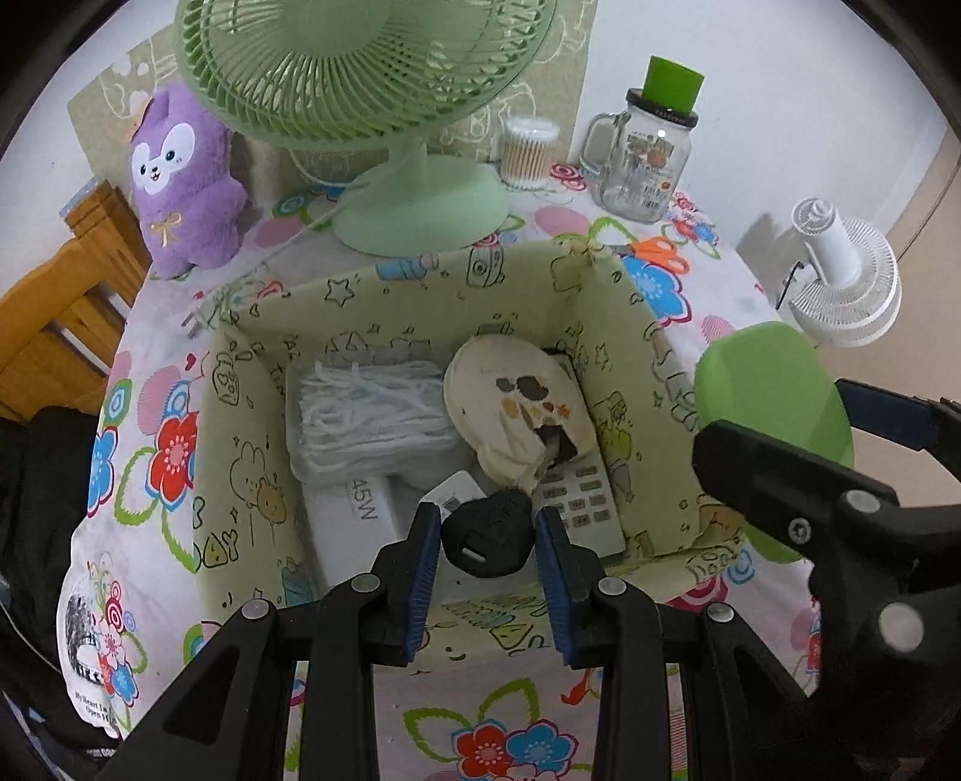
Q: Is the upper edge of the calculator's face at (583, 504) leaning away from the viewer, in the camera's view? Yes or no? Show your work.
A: Normal (right, down, forward): x=0.11, y=-0.47, z=-0.88
Result: Yes.
